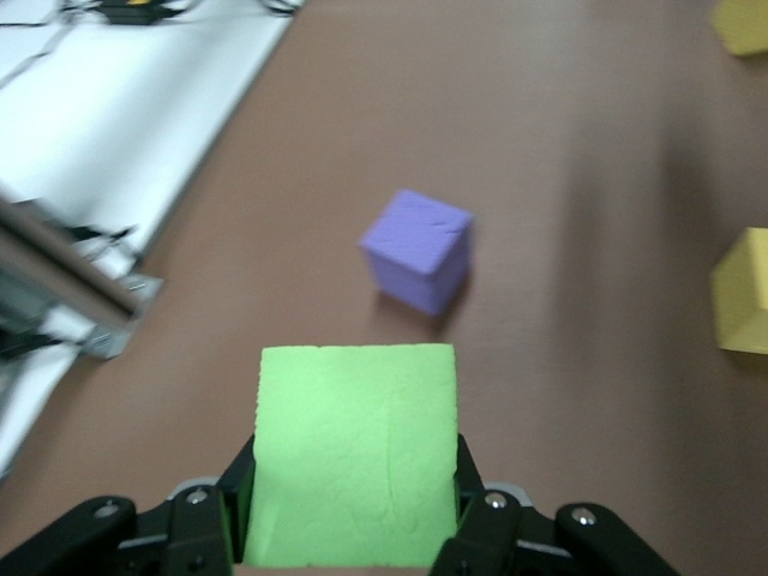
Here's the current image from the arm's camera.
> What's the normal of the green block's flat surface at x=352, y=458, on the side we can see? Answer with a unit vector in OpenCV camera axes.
[-0.06, -0.42, -0.91]
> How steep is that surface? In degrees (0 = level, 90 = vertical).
11°.
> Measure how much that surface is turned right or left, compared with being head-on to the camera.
7° left.
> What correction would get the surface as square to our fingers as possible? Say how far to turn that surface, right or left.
Turn it 3° right.
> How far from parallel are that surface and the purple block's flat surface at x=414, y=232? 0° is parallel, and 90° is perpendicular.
10°.
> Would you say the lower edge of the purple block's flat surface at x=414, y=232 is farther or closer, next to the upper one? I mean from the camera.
Closer.
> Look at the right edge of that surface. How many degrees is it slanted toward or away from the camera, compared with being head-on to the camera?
11° toward.
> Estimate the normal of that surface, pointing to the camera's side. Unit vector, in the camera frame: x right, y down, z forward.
[-0.20, -0.50, -0.84]
